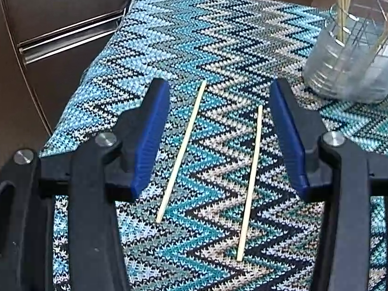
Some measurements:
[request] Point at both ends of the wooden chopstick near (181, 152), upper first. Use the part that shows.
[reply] (205, 80) and (158, 223)
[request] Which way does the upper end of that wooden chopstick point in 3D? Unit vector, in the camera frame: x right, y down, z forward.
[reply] [0.25, -0.83, 0.49]
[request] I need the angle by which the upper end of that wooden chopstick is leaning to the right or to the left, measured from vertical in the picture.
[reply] 18° to the right
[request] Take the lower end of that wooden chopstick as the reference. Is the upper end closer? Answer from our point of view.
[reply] no
